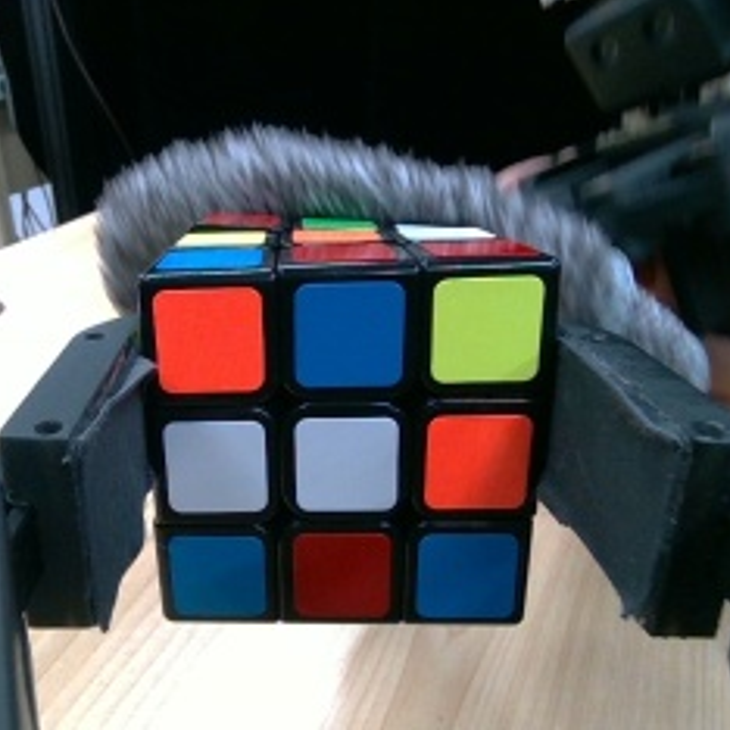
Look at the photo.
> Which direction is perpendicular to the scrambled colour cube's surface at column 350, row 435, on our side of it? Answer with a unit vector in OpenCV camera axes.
x=0.08, y=0.30, z=-0.95
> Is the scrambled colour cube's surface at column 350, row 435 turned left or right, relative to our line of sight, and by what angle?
4 degrees right
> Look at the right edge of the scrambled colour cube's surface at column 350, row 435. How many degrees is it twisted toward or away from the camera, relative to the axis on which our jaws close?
3 degrees toward
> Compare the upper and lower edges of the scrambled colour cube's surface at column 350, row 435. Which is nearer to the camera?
upper
